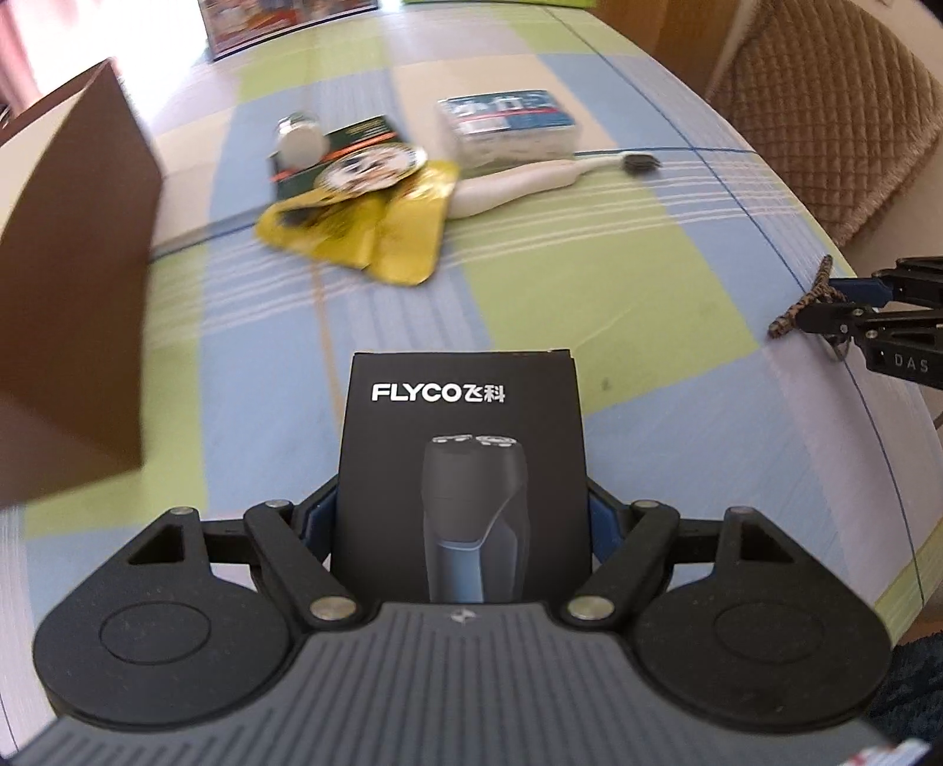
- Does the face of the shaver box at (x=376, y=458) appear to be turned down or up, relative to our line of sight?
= Up.
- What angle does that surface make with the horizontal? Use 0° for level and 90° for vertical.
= 5 degrees.
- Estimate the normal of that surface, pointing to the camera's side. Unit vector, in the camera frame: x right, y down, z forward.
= x=0.02, y=-0.47, z=-0.88
